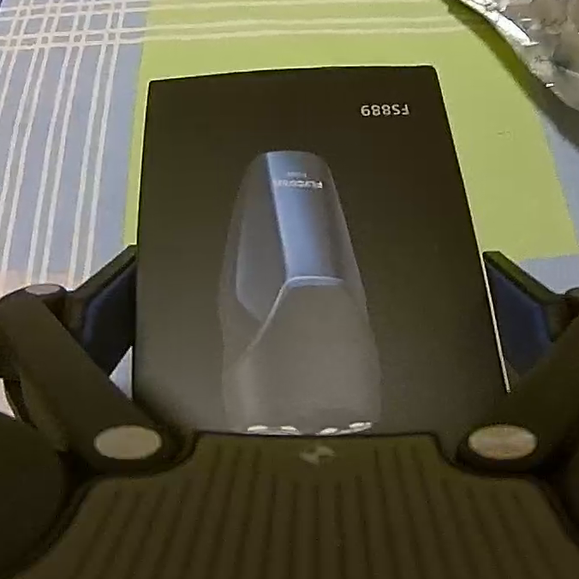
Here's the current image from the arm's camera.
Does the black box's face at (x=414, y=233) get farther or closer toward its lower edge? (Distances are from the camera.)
closer
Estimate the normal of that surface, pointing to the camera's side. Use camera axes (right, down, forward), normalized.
x=-0.01, y=-0.34, z=-0.94
